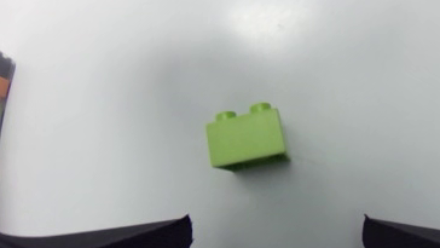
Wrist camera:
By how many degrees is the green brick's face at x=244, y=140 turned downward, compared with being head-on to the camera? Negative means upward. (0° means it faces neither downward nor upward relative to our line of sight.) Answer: -8
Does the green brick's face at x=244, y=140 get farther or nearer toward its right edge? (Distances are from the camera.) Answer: nearer
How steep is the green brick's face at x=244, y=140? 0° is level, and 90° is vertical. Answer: 1°
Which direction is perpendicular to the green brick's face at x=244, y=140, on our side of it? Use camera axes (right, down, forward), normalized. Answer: [-0.31, -0.20, -0.93]
